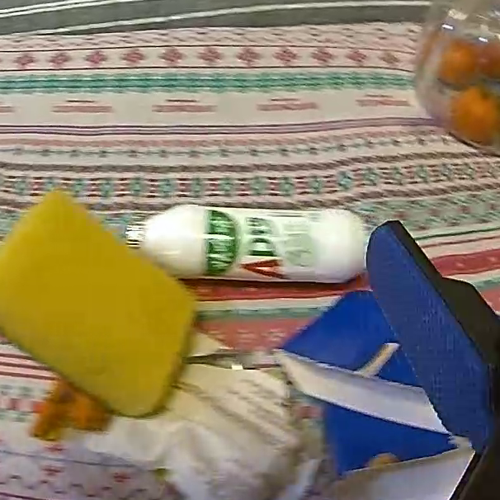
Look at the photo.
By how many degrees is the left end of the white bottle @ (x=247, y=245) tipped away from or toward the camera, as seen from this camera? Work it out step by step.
Ends: left (x=127, y=237); right (x=367, y=248)
Axis, right to left (right, down, forward): (-1.00, -0.06, -0.04)
Result: 2° toward.
